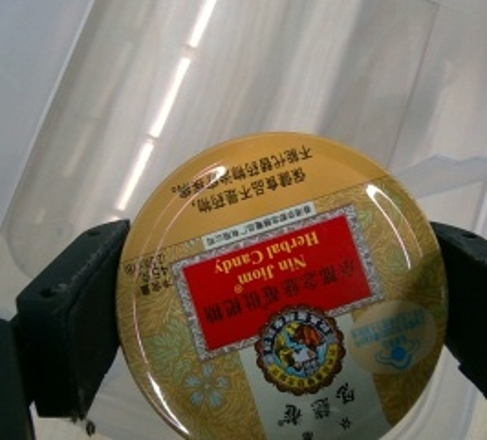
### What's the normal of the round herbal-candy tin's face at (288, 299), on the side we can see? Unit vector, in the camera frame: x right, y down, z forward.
x=0.04, y=-0.06, z=-1.00

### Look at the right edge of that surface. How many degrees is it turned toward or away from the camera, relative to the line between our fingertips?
away from the camera by 2°

